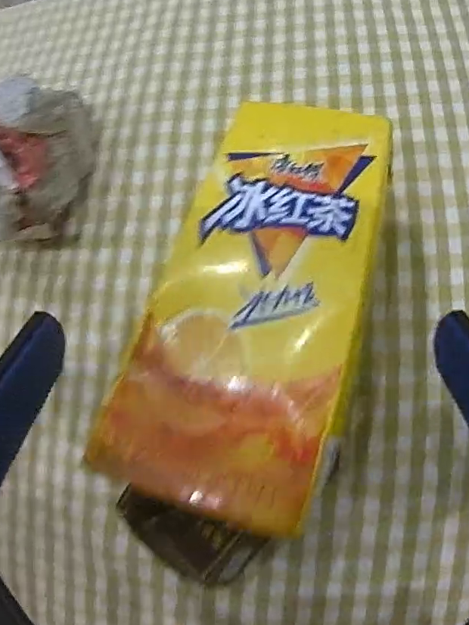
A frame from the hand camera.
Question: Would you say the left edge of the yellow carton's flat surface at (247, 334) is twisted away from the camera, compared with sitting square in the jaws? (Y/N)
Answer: Y

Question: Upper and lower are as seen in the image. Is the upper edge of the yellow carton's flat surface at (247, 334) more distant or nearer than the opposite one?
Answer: More distant

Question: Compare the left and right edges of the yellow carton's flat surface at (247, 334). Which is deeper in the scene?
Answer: Left

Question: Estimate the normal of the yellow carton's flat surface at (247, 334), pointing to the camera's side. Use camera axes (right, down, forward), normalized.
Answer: (-0.21, -0.35, -0.91)

